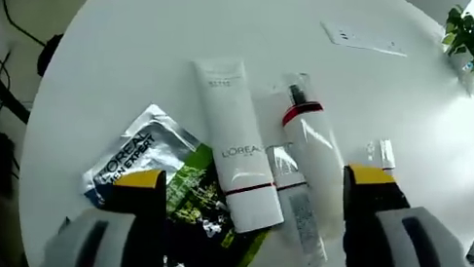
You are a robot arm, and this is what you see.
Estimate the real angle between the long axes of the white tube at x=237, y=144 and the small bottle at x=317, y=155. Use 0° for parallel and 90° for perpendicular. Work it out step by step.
Ends: lower x=257, y=229; upper x=221, y=57
Axis, upper to lower (right, down, forward): x=0.18, y=0.87, z=-0.45
Other ends: upper x=293, y=74; lower x=336, y=236
Other axis, lower to upper: x=-0.11, y=-0.93, z=0.36
Result: 7°
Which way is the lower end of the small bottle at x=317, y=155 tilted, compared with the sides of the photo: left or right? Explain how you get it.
Ends: lower x=336, y=236; upper x=293, y=74
Result: right
